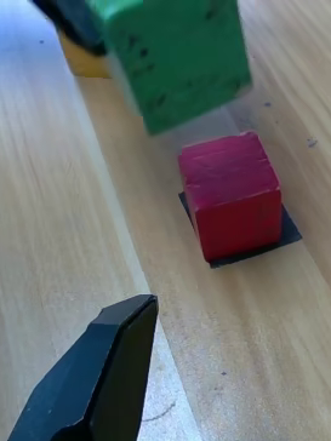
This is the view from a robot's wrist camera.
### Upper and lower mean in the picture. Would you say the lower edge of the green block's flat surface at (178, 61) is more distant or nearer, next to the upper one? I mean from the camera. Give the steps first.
Normal (right, down, forward): x=0.34, y=0.62, z=-0.70
Result: more distant

